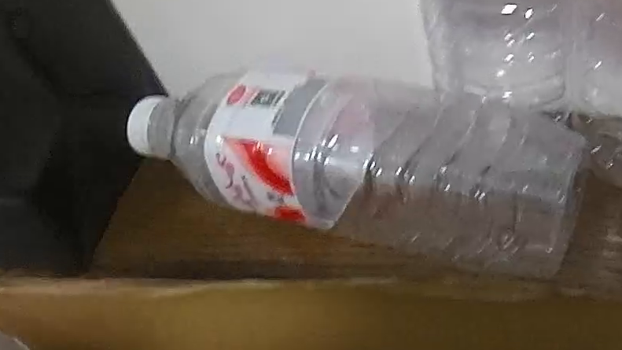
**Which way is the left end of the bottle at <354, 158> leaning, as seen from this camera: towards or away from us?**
Away

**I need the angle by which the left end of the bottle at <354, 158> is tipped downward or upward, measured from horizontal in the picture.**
13 degrees up

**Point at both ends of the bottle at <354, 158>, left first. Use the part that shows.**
<129, 117> and <575, 220>

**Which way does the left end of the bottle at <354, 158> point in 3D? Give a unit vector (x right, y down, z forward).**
[-0.87, -0.21, 0.45]

